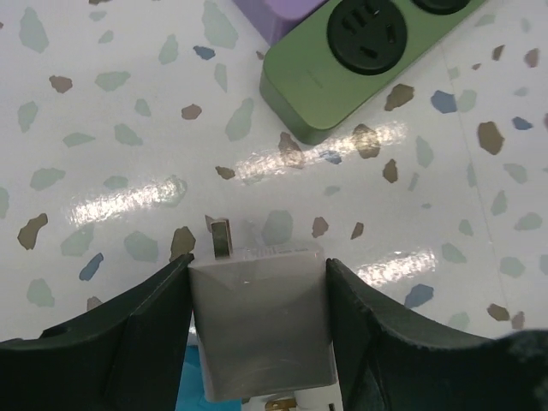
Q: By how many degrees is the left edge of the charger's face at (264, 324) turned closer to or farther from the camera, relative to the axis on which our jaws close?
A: 0 degrees
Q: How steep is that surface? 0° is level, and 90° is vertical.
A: 5 degrees
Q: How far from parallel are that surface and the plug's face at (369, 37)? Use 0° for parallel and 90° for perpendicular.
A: 6 degrees
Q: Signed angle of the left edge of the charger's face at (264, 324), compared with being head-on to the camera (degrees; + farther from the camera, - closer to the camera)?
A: 1
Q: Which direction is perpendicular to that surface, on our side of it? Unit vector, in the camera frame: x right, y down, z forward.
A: x=0.01, y=0.05, z=-1.00
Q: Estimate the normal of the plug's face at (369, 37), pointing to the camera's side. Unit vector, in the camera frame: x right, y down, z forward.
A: x=0.06, y=-0.03, z=-1.00
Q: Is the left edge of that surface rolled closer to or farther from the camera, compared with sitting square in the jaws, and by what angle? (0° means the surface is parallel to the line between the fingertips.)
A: Closer by 4 degrees
